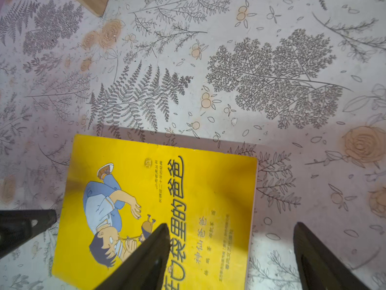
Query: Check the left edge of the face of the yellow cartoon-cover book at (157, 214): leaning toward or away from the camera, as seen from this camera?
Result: away
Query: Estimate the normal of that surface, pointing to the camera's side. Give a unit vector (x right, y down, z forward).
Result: [-0.49, -0.10, -0.87]
